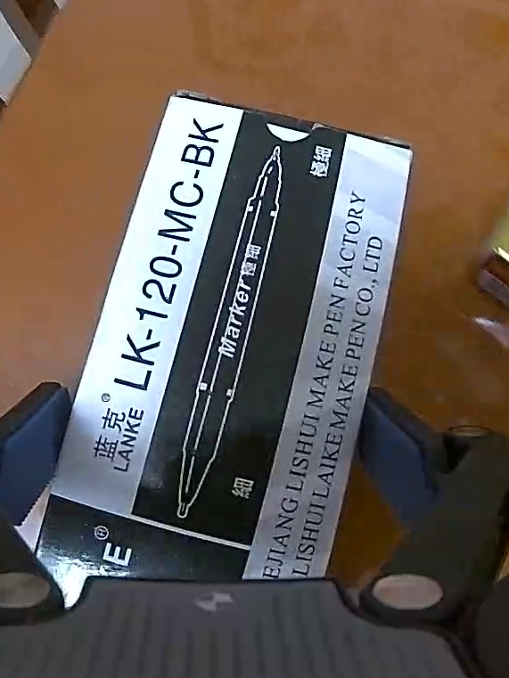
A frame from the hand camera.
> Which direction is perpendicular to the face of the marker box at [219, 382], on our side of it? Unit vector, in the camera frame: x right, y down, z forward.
[0.06, -0.20, -0.98]
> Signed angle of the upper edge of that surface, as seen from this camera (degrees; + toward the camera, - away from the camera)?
-8
